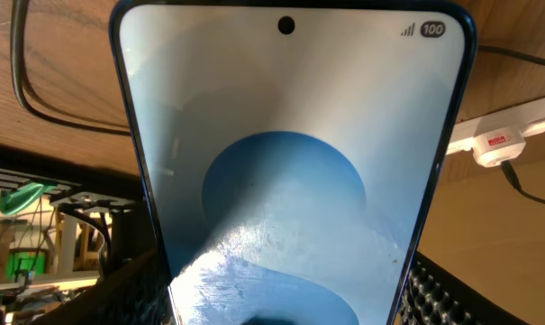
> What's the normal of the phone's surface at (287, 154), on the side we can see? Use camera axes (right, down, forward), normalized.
(-0.10, 0.43, -0.90)
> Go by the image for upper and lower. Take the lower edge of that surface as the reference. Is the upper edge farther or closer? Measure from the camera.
Closer
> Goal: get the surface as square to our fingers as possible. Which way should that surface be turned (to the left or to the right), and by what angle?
Turn it to the right by 3 deg
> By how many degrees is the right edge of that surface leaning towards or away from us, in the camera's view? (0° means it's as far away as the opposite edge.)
Towards us by 3 deg
